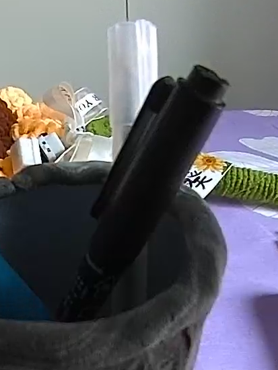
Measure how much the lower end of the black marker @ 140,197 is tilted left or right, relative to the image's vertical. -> 28 deg left
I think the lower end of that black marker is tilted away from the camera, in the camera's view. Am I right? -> yes
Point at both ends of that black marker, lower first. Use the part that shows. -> 71,327 and 208,68
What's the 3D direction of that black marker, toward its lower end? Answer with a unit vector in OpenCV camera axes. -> x=-0.41, y=0.79, z=0.46
